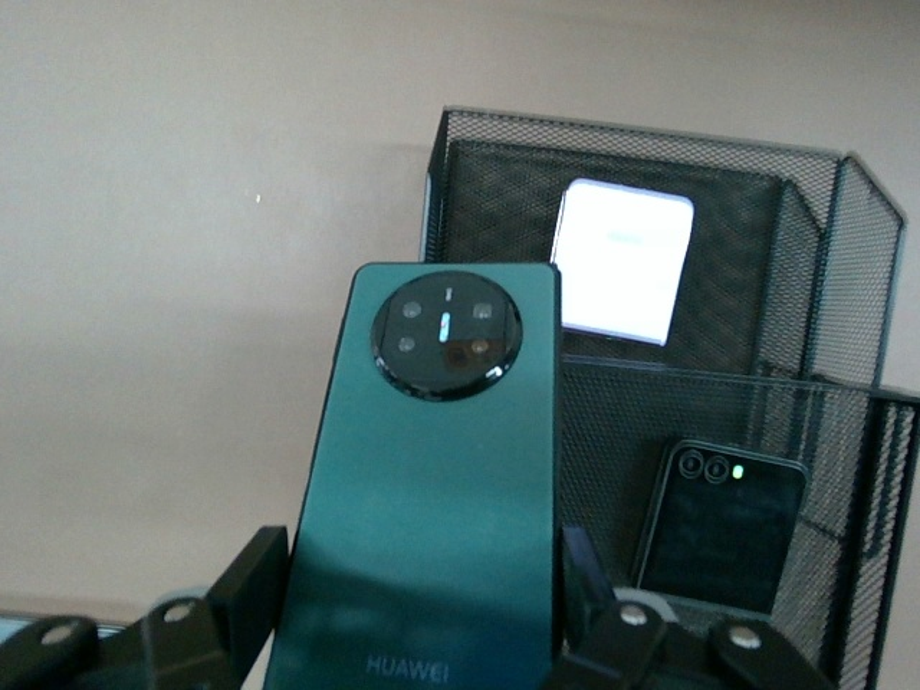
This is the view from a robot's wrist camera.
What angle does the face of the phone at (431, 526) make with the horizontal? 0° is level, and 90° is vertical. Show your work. Normal (right, down, forward): x=-0.10, y=-0.39, z=-0.92
Up: x=0.00, y=0.09, z=-1.00
Result: 29°
